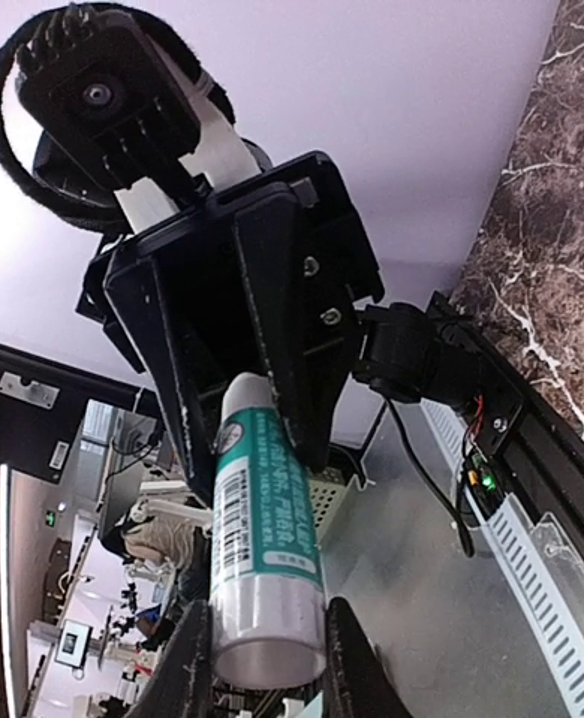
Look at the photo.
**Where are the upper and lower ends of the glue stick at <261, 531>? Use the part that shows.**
<248, 374> and <274, 689>

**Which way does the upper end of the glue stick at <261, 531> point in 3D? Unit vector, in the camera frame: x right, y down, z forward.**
[-0.11, -0.56, 0.82]

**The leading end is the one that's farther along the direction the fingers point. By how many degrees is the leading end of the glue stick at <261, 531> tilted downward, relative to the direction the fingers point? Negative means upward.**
-9

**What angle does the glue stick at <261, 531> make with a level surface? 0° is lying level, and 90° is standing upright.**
7 deg

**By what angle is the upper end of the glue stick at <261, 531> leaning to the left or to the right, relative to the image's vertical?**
5 deg left

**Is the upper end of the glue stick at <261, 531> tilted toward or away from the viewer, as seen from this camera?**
Away

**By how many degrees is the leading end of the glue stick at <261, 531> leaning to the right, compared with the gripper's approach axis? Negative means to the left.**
-4

